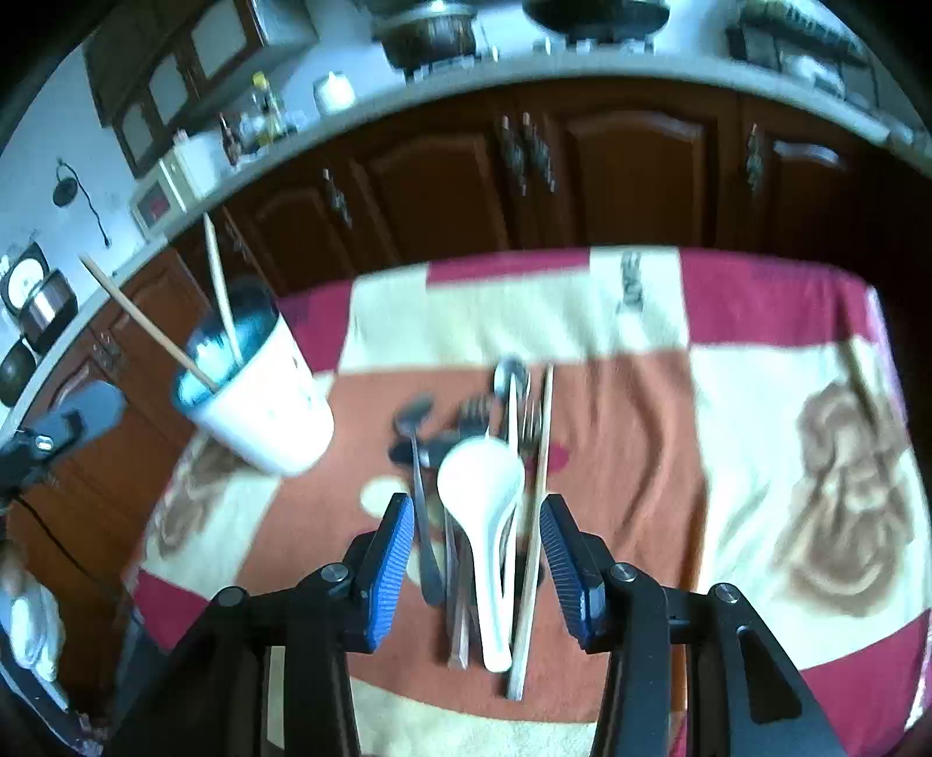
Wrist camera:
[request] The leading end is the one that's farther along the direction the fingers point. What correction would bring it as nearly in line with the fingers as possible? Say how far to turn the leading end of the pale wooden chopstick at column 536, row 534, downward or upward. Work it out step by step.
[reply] Ends: upper column 548, row 365; lower column 511, row 699
Axis, lower to upper (right, down, forward): (0.18, -0.71, 0.67)
Fingers: (0.01, -0.16, 0.99)
Result: turn it downward by 37°
